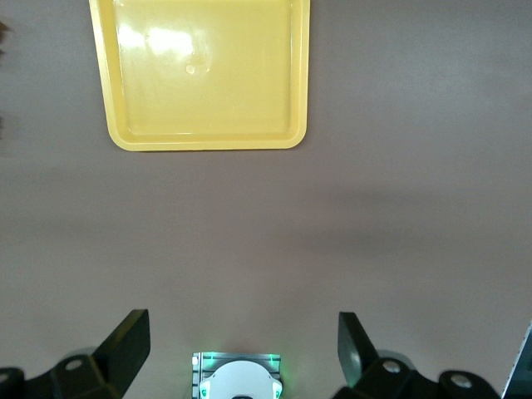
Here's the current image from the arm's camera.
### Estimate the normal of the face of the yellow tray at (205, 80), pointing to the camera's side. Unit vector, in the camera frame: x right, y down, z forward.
x=0.06, y=0.30, z=-0.95

